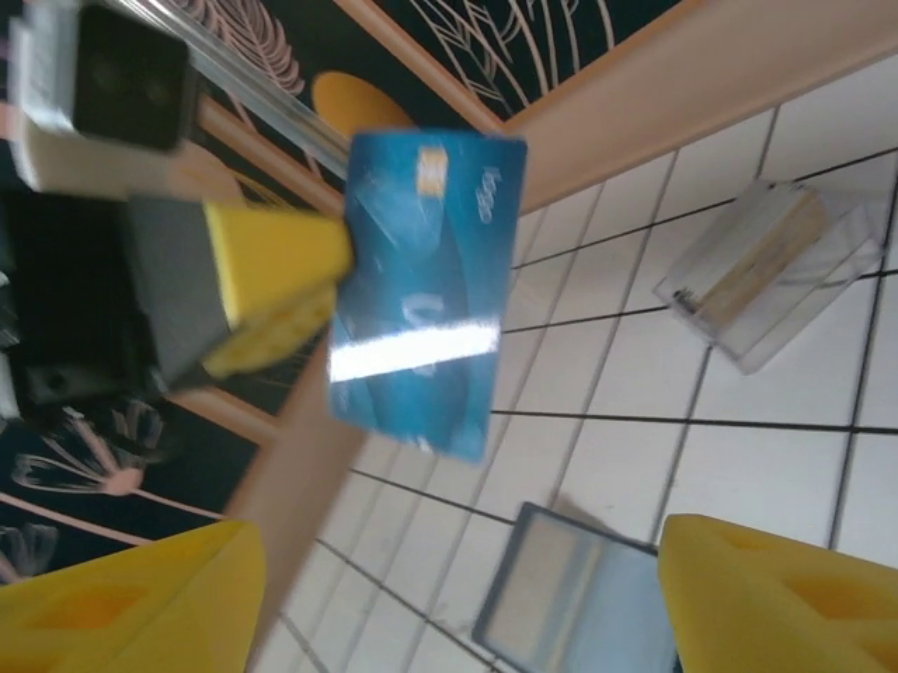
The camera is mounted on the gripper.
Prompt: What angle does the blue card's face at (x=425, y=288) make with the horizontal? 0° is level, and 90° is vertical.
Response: 49 degrees

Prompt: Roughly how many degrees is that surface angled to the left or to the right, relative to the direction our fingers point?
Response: To the left by 28 degrees

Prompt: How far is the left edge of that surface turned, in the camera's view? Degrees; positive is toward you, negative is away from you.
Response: -29

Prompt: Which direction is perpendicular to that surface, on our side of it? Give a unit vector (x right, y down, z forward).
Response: [-0.45, 0.08, -0.89]

